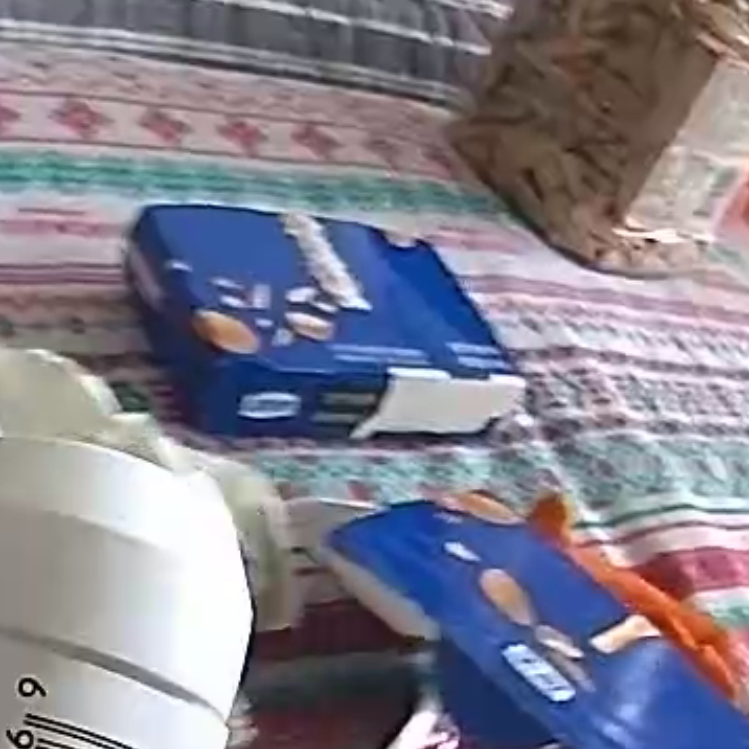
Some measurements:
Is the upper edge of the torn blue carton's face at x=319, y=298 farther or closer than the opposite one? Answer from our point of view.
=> Farther
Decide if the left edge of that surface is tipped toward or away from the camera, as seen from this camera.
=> Toward the camera
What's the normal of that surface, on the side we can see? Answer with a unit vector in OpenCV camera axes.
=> x=0.43, y=-0.69, z=-0.57
